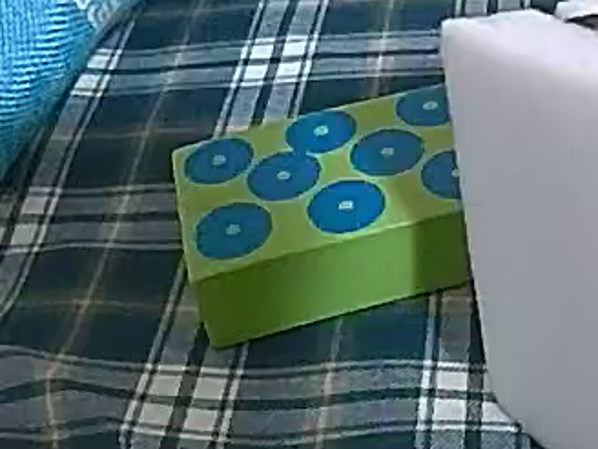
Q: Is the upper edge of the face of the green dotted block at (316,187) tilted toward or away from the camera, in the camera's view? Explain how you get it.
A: Normal (right, down, forward): x=-0.18, y=-0.70, z=-0.69
Result: Away from the camera.
